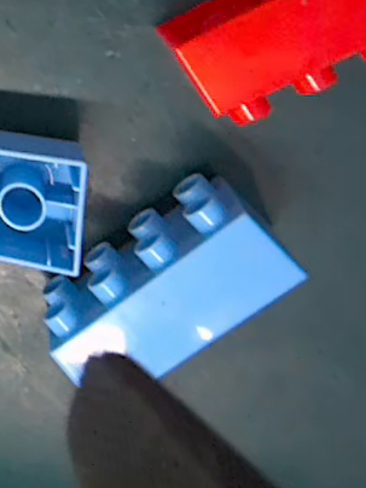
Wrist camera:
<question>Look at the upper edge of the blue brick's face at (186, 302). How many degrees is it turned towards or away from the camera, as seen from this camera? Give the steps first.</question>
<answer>Normal (right, down, forward): (0.15, 0.33, -0.93)
Result: towards by 23 degrees</answer>
